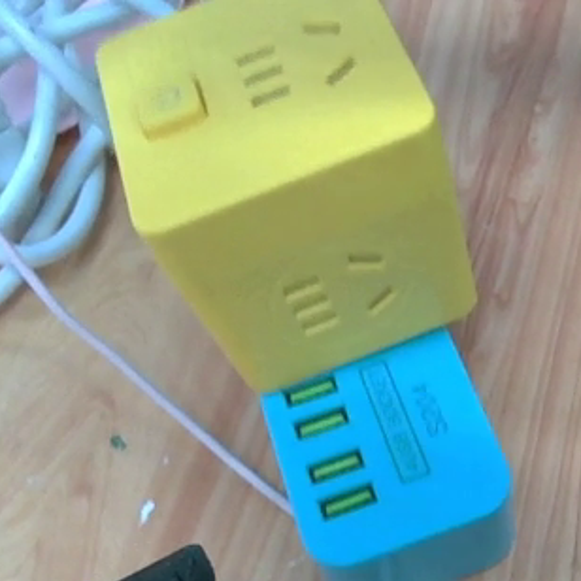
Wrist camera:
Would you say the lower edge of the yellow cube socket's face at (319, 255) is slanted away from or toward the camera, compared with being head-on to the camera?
Away from the camera.
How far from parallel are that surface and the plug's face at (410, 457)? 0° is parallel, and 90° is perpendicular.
88 degrees.
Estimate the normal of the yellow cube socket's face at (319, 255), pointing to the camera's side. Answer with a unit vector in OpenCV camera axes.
[0.22, 0.70, -0.67]
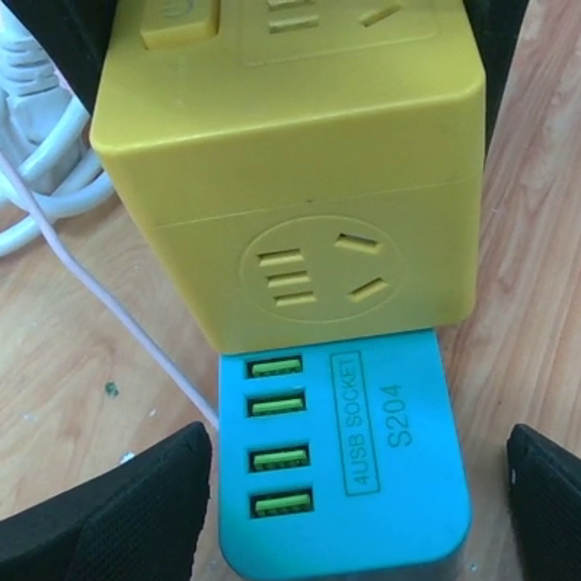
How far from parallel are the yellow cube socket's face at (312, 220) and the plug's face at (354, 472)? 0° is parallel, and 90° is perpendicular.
85 degrees.
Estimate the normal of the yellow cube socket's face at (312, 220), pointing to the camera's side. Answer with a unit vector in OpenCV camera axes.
[0.04, 0.77, -0.64]
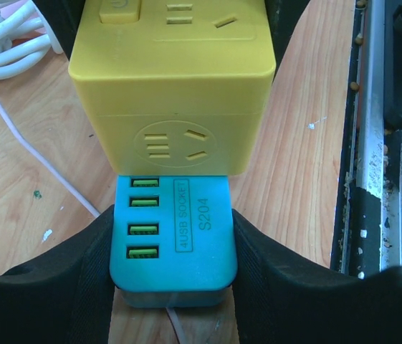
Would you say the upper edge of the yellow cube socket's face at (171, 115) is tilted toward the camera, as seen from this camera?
Yes.
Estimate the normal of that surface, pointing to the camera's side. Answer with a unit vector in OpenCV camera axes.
[0.05, 0.87, -0.50]
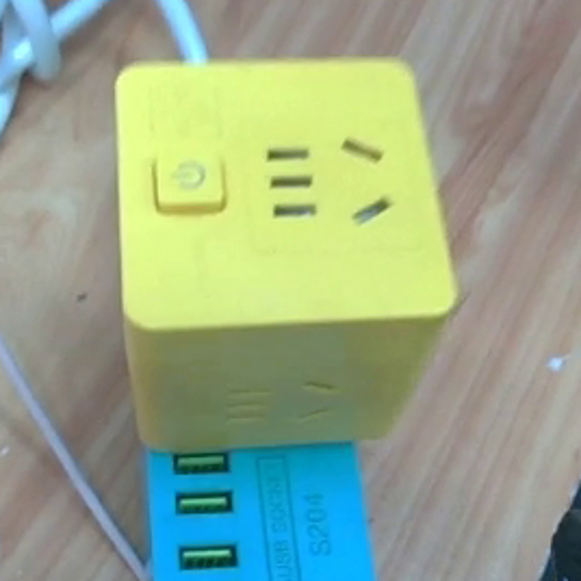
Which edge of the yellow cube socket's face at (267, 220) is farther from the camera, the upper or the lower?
The upper edge.
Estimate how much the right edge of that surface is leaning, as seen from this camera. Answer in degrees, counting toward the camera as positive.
-6
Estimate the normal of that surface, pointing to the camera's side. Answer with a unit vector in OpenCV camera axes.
[0.10, -0.50, -0.86]
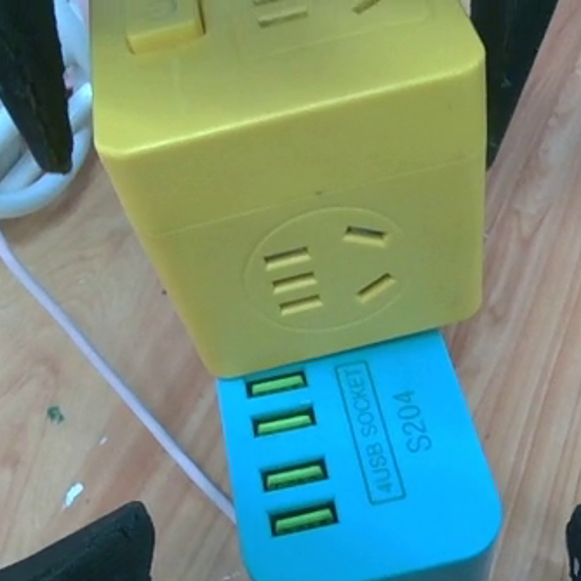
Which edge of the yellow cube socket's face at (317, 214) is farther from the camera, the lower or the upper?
The lower edge.
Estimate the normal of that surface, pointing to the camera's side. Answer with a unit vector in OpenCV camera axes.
[0.15, 0.72, -0.68]
